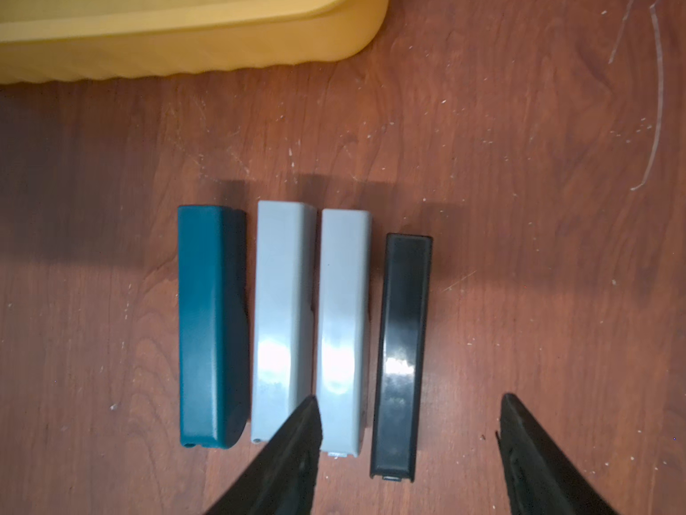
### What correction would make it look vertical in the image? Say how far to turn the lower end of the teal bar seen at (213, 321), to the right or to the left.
Turn it left by 1°.

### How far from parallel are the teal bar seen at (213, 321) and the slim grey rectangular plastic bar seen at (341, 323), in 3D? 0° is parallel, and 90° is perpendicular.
4°.

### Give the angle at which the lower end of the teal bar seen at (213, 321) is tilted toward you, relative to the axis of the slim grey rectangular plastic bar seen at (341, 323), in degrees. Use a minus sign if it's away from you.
4

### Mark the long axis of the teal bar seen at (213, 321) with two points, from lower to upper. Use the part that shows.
(216, 451) and (210, 205)

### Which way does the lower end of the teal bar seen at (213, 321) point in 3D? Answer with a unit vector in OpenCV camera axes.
(0.03, 1.00, 0.03)

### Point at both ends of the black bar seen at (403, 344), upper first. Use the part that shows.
(409, 234) and (394, 480)

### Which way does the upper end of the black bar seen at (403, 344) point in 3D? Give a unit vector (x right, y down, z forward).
(0.05, -0.99, -0.10)

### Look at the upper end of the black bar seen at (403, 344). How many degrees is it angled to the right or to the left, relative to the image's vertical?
Right by 4°.

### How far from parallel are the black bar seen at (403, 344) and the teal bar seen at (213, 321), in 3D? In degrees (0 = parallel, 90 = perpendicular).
6°.

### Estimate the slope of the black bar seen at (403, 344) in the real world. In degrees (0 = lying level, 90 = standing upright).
3°.

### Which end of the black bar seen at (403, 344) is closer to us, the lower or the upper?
Upper.

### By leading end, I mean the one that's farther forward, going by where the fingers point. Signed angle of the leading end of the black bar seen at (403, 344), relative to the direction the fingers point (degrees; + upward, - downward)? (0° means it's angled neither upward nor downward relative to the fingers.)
66

